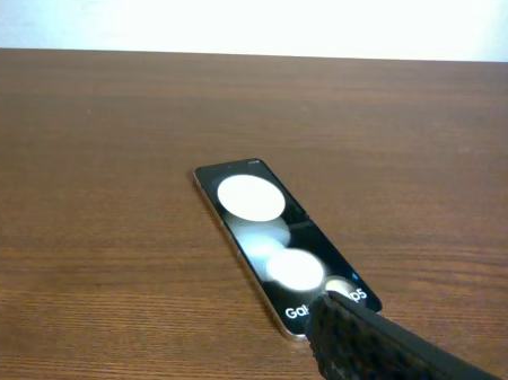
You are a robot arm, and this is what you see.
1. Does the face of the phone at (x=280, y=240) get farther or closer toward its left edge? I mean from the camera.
Closer.
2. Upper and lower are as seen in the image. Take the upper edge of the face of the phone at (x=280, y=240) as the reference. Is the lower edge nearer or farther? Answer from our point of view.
Nearer.
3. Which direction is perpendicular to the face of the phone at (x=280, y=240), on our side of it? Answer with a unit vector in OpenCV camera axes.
(0.20, -0.74, -0.64)
